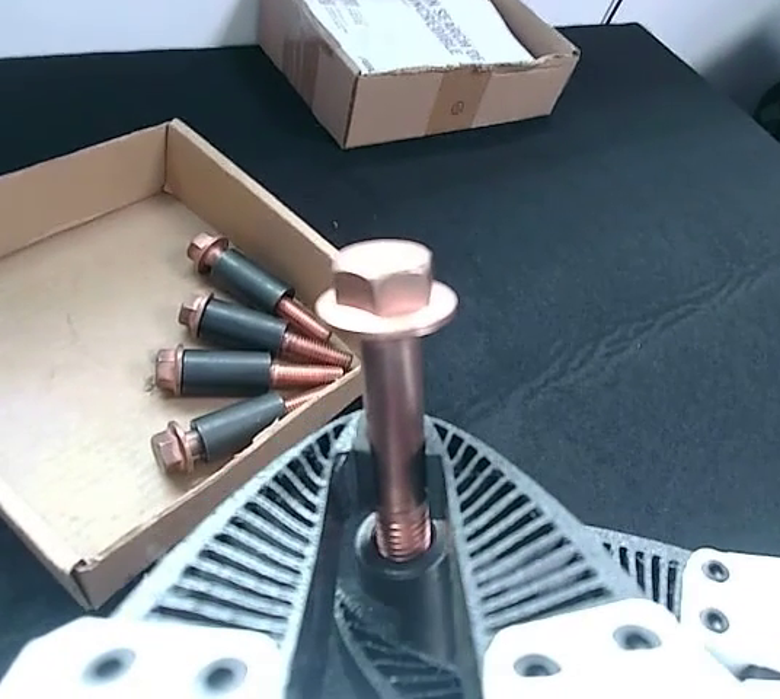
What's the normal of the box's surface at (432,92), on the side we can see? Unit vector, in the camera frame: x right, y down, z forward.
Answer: x=0.53, y=0.74, z=-0.41
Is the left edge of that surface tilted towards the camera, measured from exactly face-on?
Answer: Yes.
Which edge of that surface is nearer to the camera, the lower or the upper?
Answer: Upper.
